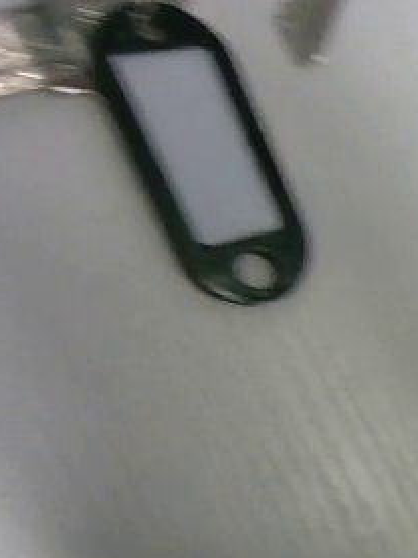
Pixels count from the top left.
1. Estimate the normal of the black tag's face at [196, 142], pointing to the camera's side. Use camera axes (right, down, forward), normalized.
x=0.16, y=-0.18, z=-0.97
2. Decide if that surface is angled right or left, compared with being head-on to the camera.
right
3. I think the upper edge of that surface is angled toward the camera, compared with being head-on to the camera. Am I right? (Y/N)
N
